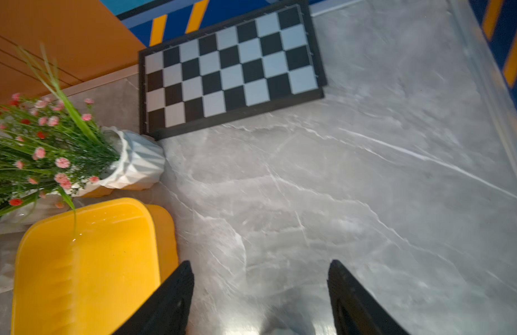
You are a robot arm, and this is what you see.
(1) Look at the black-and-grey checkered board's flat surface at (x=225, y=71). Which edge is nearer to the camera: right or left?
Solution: the right edge
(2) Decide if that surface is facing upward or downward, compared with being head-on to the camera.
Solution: upward
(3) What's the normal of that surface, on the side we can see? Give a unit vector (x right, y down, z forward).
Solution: x=-0.21, y=-0.15, z=-0.97
